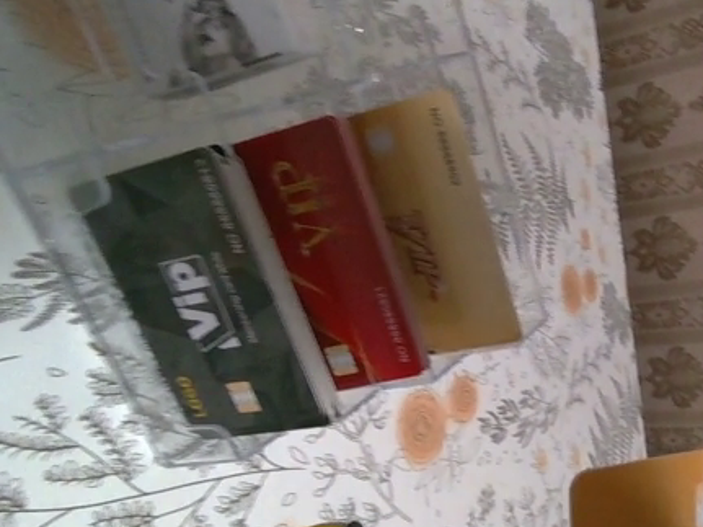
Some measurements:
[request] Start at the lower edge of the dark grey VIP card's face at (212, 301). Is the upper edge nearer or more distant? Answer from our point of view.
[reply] Nearer.
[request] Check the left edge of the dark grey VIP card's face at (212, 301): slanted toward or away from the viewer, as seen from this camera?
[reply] Away from the viewer.
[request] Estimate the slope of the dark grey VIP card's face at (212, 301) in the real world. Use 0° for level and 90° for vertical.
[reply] 76 degrees.
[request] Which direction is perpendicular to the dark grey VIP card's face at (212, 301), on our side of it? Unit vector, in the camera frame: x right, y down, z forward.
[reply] (-0.41, 0.33, -0.85)
